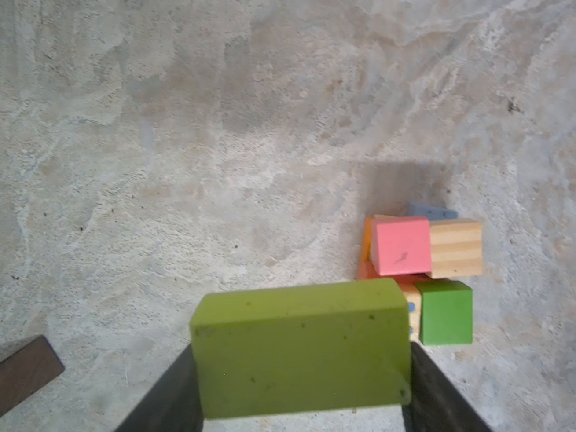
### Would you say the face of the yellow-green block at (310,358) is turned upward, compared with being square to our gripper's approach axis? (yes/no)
Yes.

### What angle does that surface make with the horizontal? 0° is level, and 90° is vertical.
4°.

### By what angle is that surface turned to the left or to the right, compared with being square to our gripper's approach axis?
Left by 3°.

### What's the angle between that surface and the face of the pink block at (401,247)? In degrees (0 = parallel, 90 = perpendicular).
5°.

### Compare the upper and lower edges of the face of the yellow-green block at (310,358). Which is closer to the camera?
Upper.

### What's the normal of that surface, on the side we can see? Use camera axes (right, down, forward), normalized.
x=-0.08, y=0.21, z=-0.97

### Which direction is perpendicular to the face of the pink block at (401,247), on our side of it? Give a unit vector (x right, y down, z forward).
x=-0.04, y=0.14, z=-0.99

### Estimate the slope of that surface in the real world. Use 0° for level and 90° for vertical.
2°.

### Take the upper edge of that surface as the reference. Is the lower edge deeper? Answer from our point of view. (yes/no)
Yes.

